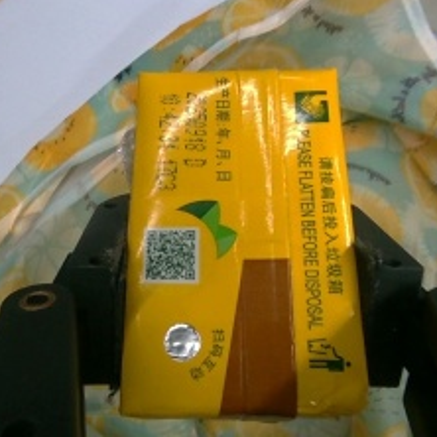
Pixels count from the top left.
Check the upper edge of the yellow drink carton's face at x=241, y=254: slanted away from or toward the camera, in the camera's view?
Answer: away
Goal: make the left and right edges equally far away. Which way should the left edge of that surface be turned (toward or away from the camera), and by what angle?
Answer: turn it away from the camera by 5°
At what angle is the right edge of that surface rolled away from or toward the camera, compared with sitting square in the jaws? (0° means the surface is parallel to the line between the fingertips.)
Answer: toward by 2°
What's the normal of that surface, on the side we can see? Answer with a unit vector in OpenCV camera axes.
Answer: [0.04, -0.27, -0.96]
